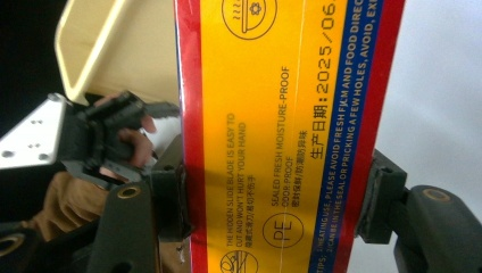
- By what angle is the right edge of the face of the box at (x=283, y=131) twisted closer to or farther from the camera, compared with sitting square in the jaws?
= closer by 3°
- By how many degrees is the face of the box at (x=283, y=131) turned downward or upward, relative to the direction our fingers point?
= 0°
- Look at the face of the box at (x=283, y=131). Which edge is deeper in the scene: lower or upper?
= lower
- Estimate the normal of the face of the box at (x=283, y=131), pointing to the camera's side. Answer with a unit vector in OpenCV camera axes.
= (-0.04, 0.31, -0.95)
